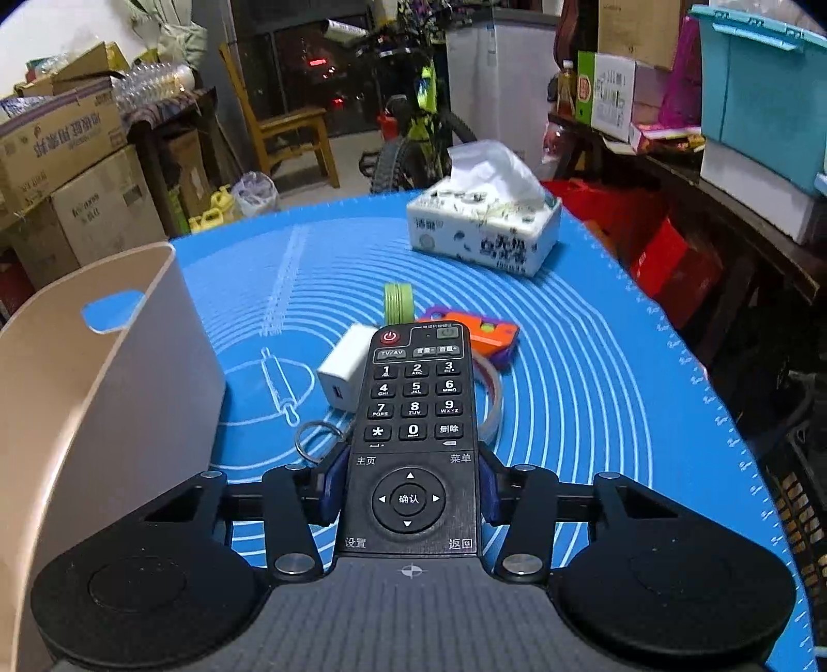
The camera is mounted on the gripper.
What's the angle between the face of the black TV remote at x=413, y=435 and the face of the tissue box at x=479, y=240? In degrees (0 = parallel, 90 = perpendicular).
86 degrees.
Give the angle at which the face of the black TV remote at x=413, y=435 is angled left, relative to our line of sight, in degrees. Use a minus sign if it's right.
9
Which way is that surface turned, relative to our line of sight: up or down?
Up.
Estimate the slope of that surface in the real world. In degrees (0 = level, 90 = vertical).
7 degrees.
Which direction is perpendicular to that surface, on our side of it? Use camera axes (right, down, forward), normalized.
x=-0.13, y=-0.81, z=-0.57
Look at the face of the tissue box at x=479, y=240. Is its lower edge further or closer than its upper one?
Further.
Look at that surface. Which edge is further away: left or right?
Left.
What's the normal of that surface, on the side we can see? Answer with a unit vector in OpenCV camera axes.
x=-0.55, y=0.59, z=-0.60
